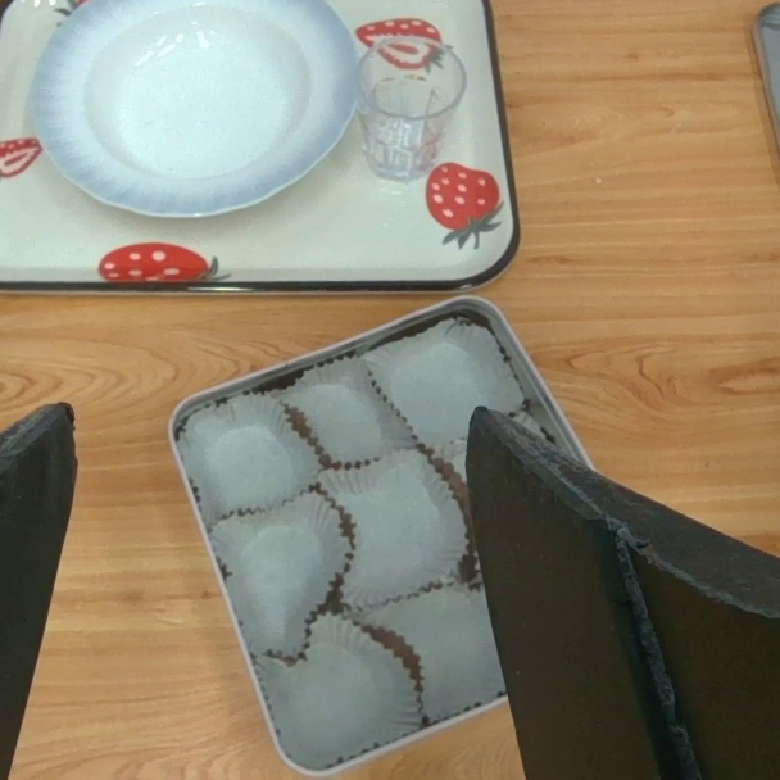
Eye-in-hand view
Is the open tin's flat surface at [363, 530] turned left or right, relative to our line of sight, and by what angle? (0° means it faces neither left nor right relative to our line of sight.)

right by 4°

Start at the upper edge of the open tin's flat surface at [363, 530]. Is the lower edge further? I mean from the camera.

nope

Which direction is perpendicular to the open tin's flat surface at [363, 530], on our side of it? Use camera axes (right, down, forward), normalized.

(0.09, -0.38, -0.92)

